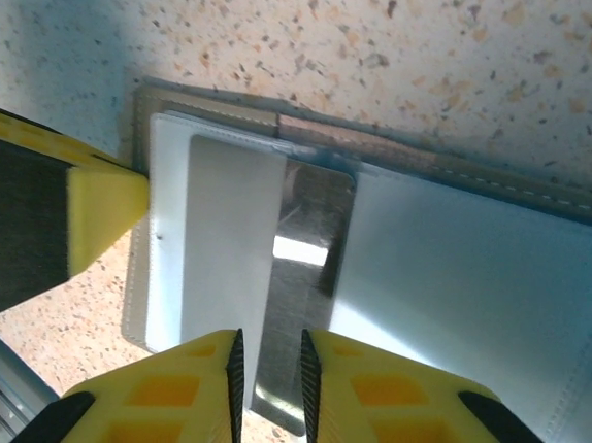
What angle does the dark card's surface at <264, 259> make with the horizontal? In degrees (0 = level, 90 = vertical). 1°.
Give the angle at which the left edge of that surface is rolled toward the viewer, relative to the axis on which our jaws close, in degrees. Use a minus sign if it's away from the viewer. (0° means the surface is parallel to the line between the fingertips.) -33
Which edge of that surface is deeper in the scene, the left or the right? Left.
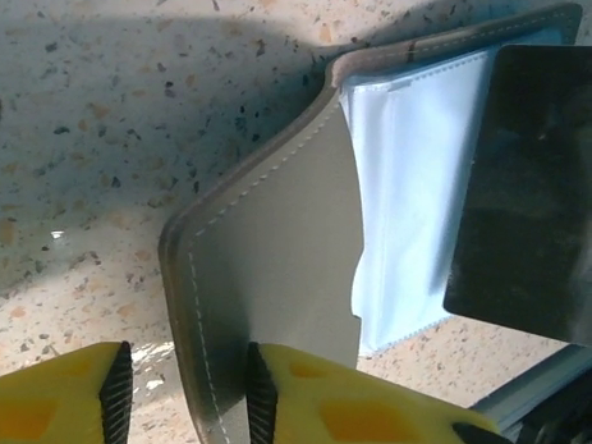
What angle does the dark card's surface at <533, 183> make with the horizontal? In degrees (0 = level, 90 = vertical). 69°.
